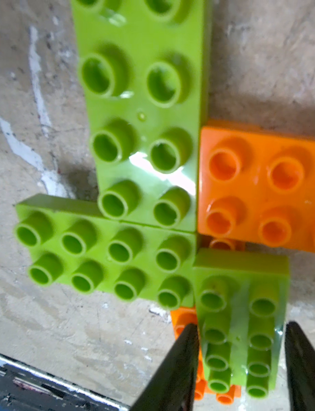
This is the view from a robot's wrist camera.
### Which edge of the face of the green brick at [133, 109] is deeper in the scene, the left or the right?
left

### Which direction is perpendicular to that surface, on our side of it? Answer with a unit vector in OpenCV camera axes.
(-0.41, 0.42, -0.81)

